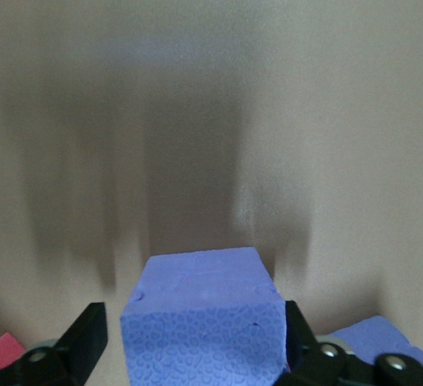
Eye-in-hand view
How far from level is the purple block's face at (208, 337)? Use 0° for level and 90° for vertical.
0°
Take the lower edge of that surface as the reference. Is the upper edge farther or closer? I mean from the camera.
closer
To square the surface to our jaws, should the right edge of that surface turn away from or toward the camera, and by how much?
turn it 2° toward the camera
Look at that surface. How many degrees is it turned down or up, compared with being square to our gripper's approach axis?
0°
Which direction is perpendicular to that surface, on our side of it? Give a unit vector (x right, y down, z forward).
[0.04, 0.11, -0.99]
